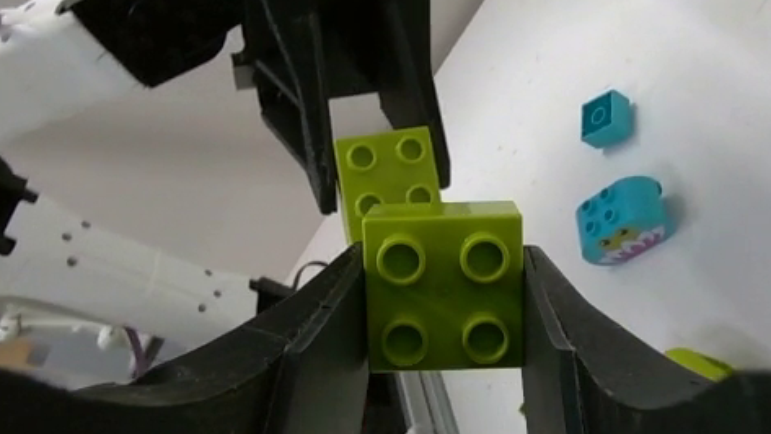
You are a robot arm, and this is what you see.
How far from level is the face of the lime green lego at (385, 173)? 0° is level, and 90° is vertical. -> 65 degrees
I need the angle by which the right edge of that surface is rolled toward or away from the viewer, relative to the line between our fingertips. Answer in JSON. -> {"direction": "away", "degrees": 11}
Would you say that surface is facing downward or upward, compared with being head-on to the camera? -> up
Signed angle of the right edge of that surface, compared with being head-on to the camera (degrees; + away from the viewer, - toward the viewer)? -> 3
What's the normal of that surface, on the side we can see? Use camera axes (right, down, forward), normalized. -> (0.05, -0.19, -0.98)
